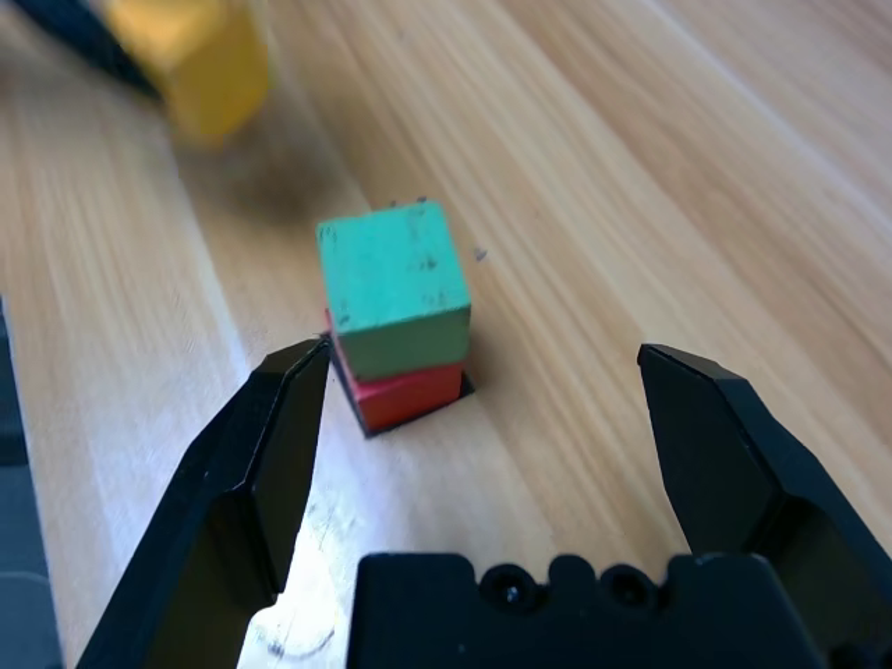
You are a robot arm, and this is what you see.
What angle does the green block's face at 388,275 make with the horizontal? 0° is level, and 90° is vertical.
2 degrees

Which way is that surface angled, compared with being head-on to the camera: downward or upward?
up

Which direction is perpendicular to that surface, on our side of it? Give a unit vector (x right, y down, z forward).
x=-0.02, y=-0.49, z=-0.87

